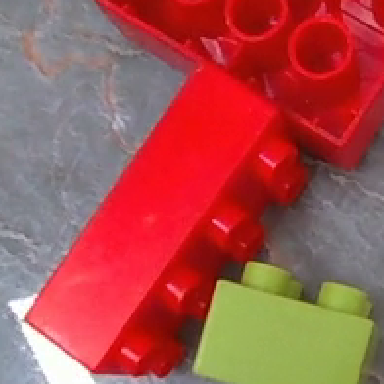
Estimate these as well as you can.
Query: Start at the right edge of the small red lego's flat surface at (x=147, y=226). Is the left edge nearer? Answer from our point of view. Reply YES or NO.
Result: NO
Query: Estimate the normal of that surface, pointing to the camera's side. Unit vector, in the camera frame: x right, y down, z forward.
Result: x=-0.28, y=-0.23, z=-0.93
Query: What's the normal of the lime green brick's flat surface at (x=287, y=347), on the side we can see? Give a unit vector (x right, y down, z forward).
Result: x=-0.25, y=-0.22, z=-0.94
